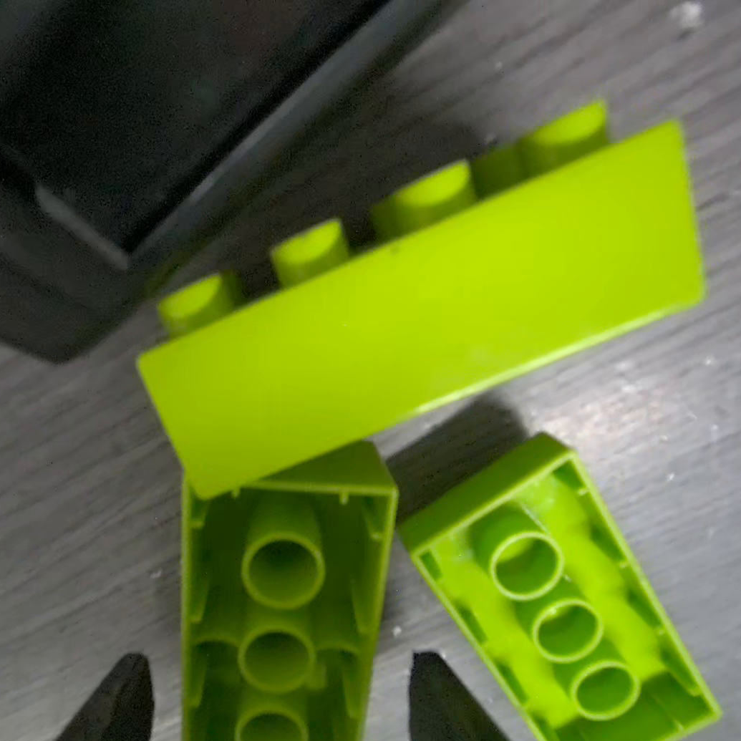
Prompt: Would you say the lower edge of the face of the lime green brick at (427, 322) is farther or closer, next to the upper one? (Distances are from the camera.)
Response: farther

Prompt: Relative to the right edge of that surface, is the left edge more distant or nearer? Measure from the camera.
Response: nearer

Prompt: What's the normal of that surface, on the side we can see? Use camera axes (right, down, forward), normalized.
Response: (0.18, 0.23, -0.96)

